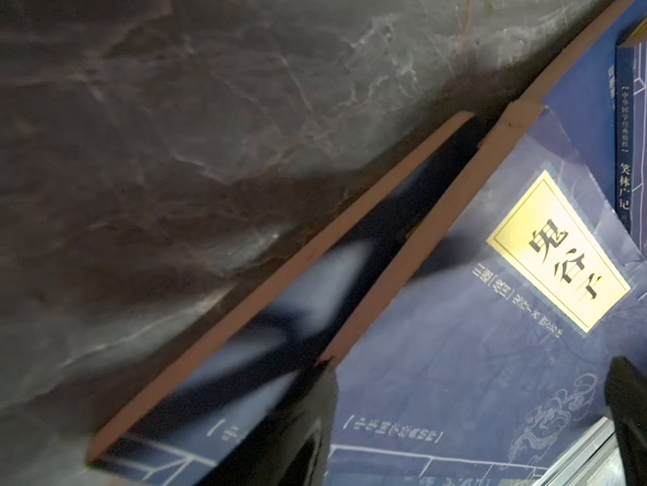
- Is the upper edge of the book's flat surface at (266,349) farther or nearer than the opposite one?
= Nearer
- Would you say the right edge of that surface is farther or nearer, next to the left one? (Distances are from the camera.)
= Farther
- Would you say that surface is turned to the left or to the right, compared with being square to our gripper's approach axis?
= Right
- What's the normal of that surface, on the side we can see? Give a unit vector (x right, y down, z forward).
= (0.22, 0.38, -0.90)
